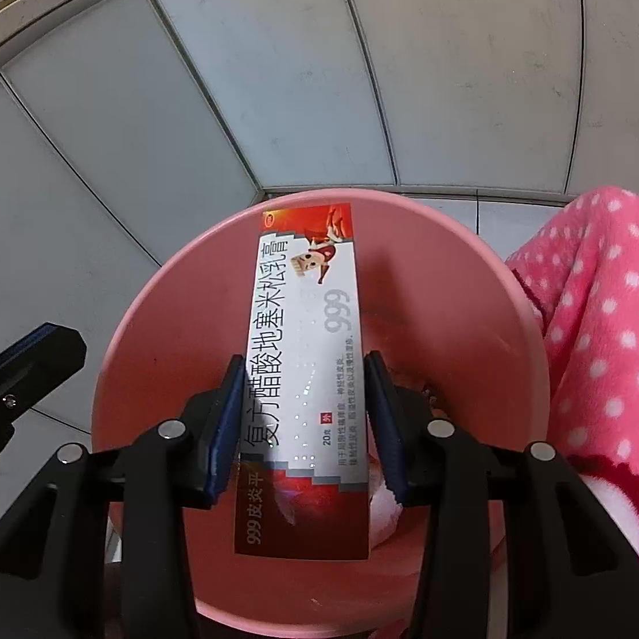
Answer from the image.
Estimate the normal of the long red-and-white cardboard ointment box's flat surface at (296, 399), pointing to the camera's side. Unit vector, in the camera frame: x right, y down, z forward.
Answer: [-0.13, -0.46, -0.88]
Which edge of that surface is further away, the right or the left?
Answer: The left edge
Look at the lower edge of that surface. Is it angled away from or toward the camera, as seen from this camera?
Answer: Toward the camera
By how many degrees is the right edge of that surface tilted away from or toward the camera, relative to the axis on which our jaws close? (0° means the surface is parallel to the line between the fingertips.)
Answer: 10 degrees toward the camera
